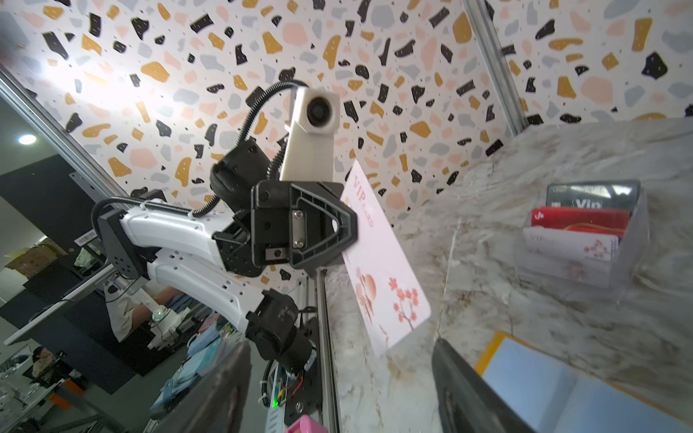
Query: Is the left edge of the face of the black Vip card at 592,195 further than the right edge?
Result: yes
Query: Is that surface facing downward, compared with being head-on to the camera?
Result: no
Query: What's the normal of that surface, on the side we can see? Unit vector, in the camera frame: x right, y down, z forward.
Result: x=-0.88, y=-0.16, z=-0.44
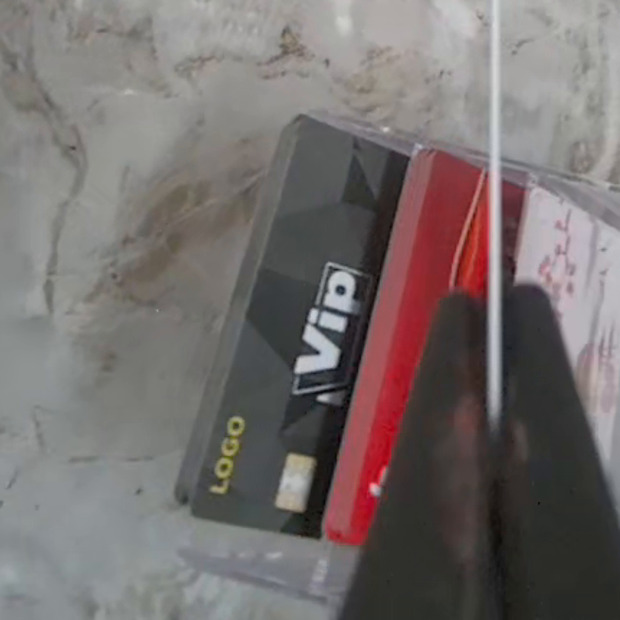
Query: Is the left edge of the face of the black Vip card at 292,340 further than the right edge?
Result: no
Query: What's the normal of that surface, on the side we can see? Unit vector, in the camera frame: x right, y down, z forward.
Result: x=0.41, y=0.08, z=-0.91
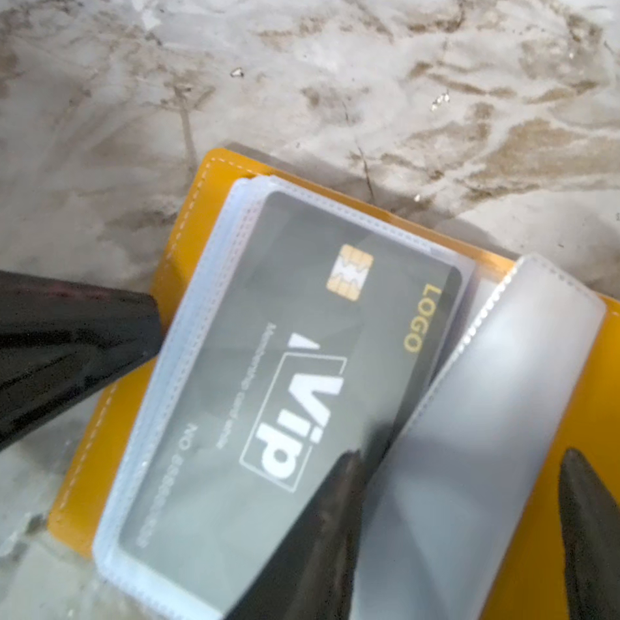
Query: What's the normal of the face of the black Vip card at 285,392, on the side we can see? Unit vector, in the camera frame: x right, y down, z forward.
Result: x=-0.43, y=-0.01, z=-0.90
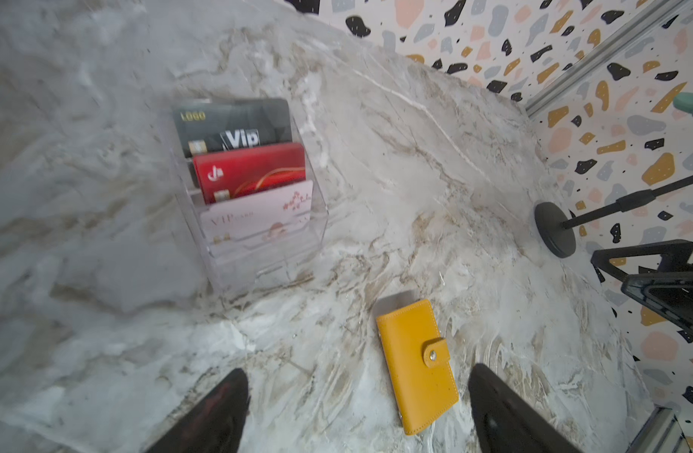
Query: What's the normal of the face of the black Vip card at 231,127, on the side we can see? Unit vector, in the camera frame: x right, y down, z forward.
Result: x=0.63, y=0.33, z=-0.71
